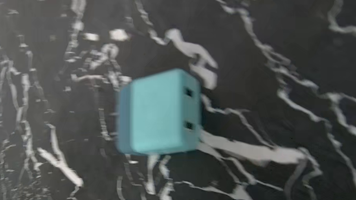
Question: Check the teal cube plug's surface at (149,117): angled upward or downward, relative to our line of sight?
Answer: Upward

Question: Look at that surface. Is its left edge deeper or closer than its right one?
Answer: Deeper

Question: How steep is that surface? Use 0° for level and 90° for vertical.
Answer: 3°

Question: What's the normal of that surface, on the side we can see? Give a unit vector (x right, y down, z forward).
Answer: x=-0.50, y=-0.26, z=-0.83

